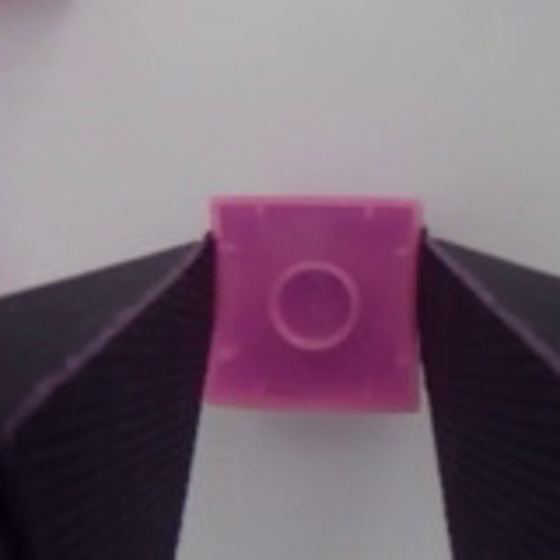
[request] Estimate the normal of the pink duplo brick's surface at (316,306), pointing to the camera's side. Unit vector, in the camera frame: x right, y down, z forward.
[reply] x=-0.12, y=0.11, z=-0.99
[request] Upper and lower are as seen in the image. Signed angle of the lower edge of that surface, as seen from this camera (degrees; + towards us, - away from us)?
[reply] -8
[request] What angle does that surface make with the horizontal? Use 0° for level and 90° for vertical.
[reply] 7 deg
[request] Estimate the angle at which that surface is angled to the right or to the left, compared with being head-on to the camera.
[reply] left by 4 deg
